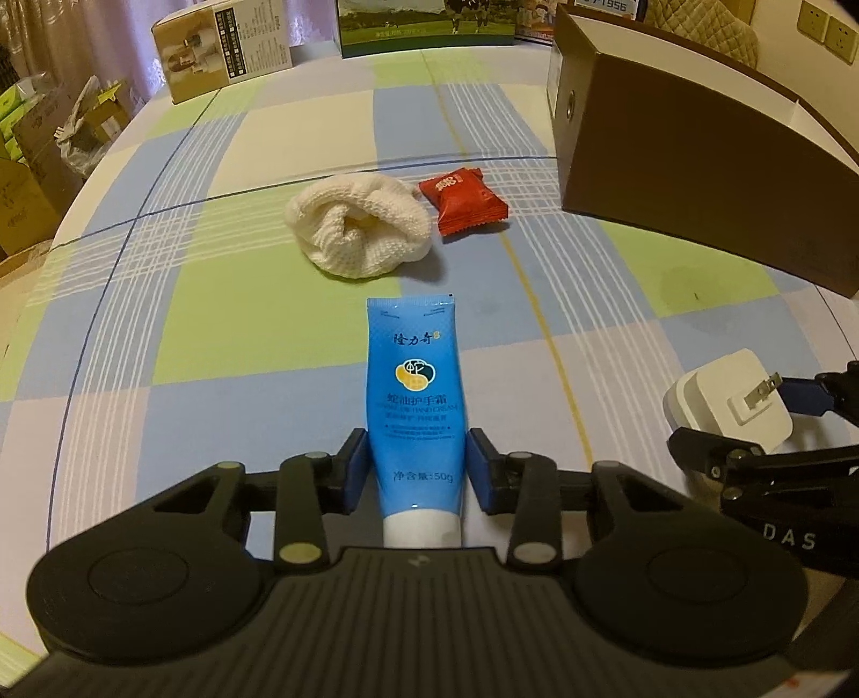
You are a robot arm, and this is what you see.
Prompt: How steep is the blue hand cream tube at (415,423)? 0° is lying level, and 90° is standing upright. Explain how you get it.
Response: Ends: upper (405,295); lower (426,550)
Axis, lower to upper (right, down, forward): x=-0.09, y=-0.84, z=0.54
Up: x=0.01, y=-0.52, z=-0.85
Result: 1°

